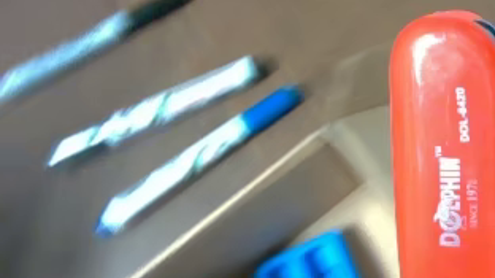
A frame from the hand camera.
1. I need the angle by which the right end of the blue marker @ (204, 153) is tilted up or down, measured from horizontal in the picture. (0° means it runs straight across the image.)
up by 34°
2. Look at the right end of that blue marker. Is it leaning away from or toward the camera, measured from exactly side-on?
toward
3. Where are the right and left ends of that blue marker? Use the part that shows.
(298, 89) and (92, 229)
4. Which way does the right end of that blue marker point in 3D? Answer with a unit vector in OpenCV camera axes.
[0.79, -0.60, -0.11]
